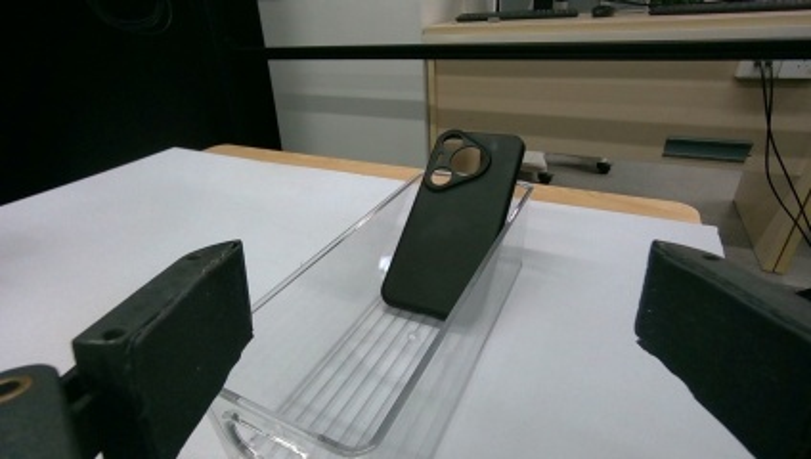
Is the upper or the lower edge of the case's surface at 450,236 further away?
The upper edge

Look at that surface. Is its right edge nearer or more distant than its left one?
Nearer

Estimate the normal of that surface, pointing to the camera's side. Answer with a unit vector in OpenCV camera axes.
(-0.29, -0.45, -0.84)

